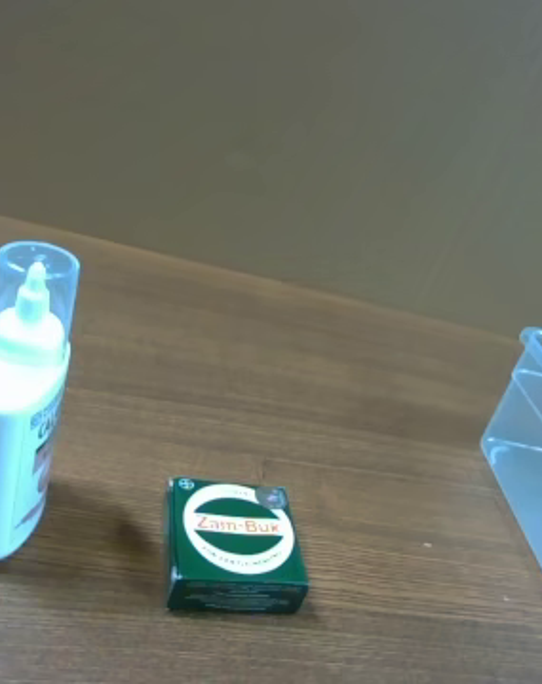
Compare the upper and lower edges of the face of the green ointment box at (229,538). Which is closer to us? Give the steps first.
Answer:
Normal (right, down, forward): (0.26, -0.77, -0.59)
Result: lower
